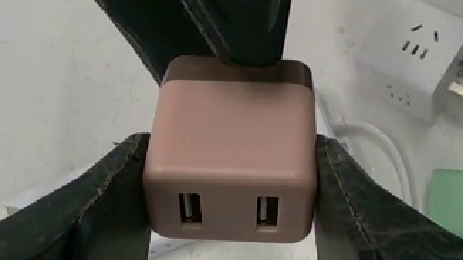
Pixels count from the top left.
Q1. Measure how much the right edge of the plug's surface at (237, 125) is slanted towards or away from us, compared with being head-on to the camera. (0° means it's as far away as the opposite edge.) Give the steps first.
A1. Normal (right, down, forward): [-0.01, -0.65, -0.76]
Result: 0 degrees

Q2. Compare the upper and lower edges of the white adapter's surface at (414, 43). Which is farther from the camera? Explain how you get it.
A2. Normal (right, down, forward): [-0.33, -0.34, -0.88]
Result: Upper

